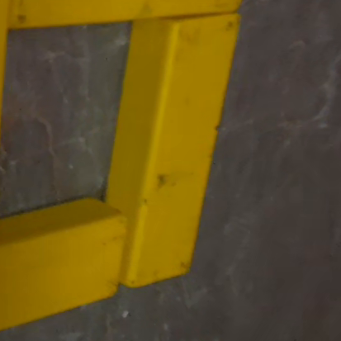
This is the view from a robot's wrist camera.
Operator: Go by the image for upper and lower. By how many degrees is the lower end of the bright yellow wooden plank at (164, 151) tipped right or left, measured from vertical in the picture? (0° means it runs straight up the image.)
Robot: 6° left.
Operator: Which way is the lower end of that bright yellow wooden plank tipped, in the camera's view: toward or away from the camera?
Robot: Away.
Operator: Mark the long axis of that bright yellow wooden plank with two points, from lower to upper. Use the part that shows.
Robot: (149, 292) and (179, 12)
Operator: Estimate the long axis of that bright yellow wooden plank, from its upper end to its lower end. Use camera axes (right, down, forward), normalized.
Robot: [-0.13, 0.92, 0.36]
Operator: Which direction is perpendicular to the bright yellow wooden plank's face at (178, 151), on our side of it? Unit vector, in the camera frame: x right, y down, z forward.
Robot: [0.80, 0.34, -0.49]
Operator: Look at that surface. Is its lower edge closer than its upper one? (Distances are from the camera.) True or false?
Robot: False.
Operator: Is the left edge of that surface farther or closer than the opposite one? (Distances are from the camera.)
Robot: Closer.
